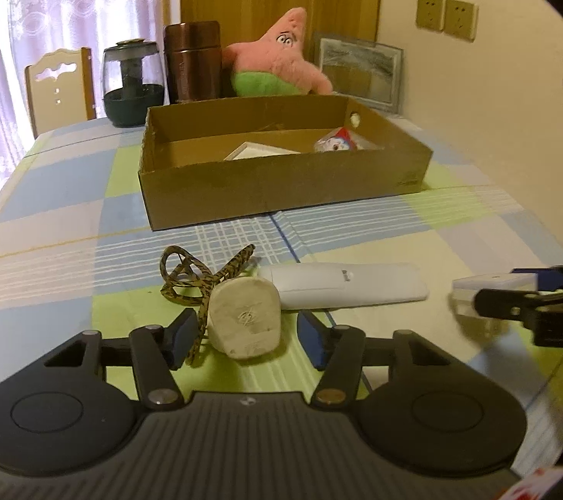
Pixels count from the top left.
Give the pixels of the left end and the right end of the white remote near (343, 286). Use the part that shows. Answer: (257, 285) and (428, 284)
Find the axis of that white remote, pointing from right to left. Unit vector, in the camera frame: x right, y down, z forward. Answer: [-0.97, -0.04, -0.23]
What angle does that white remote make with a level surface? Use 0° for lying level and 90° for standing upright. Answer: 5 deg
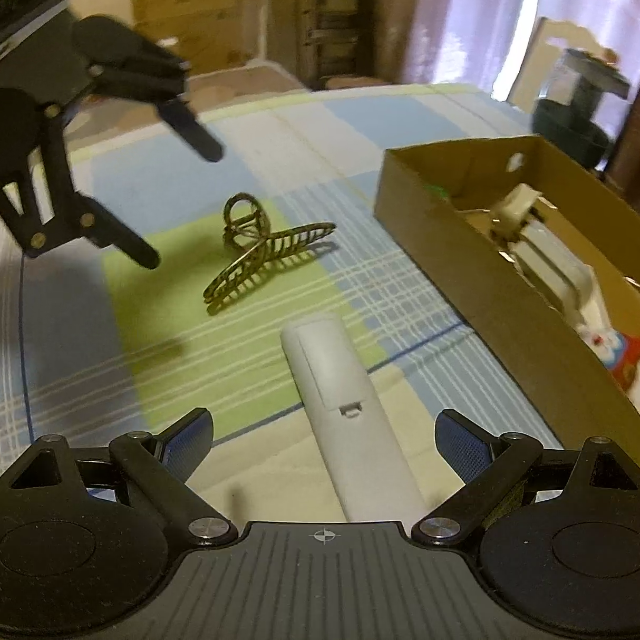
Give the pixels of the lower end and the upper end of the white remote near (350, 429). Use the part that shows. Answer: (400, 537) and (300, 319)
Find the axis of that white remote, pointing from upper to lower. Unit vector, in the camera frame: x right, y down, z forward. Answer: [0.38, 0.81, -0.46]
